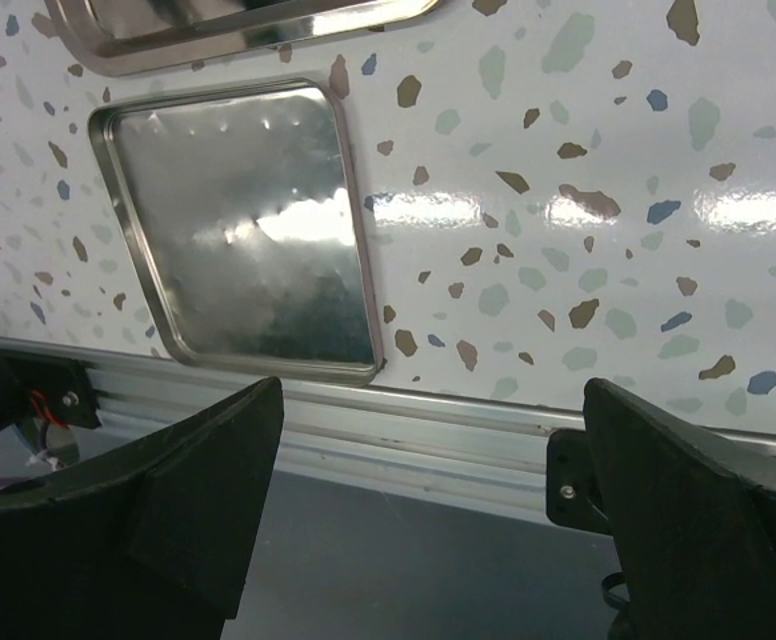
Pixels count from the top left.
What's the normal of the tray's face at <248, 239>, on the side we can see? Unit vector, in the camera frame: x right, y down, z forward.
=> x=-0.42, y=0.41, z=-0.81
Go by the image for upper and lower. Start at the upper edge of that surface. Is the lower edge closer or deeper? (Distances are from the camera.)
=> deeper
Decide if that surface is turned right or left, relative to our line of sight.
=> left
